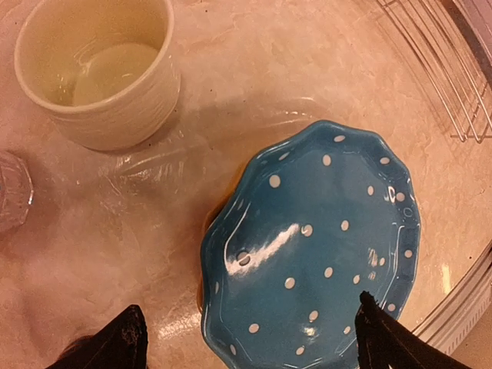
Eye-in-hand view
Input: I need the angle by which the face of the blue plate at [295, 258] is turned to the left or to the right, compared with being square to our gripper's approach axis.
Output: Right by 27 degrees.
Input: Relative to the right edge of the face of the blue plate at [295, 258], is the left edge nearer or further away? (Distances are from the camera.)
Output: Nearer.
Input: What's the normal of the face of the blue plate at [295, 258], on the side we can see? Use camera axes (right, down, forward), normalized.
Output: (0.41, 0.01, -0.91)
